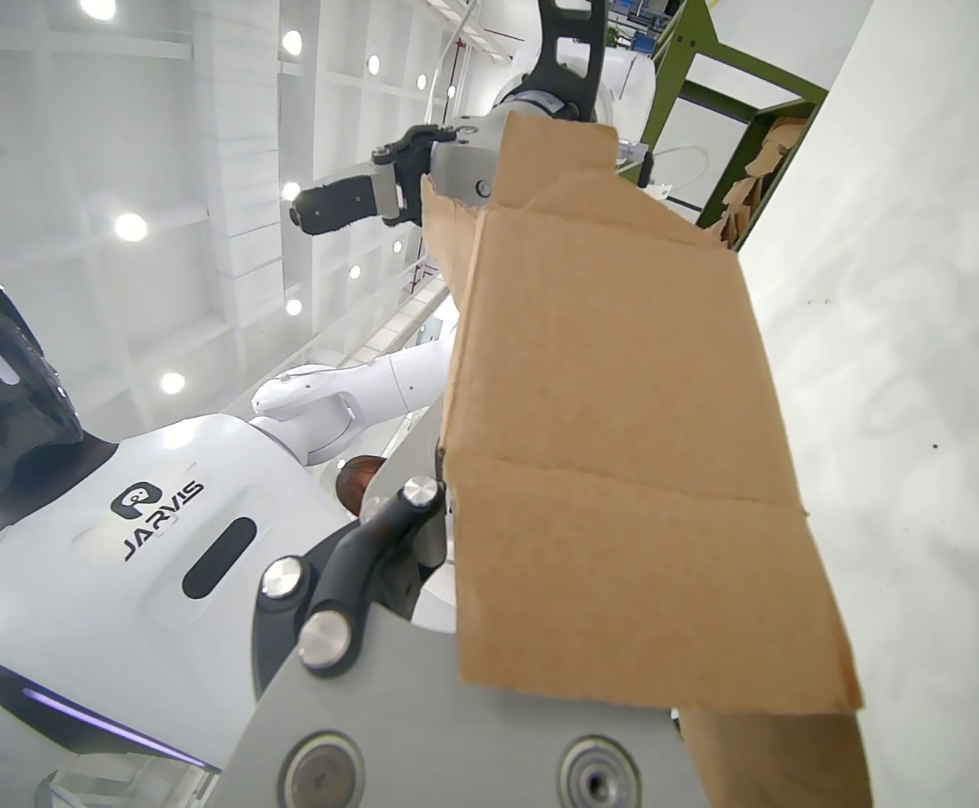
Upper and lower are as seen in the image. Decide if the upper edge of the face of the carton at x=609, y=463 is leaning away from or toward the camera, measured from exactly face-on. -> away
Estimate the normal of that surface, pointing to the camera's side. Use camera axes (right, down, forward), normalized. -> [0.06, -0.48, -0.88]
